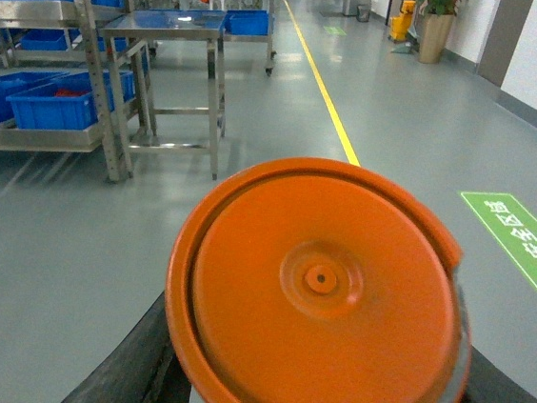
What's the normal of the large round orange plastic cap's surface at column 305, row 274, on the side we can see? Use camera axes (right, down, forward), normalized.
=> (0.06, -0.09, -0.99)
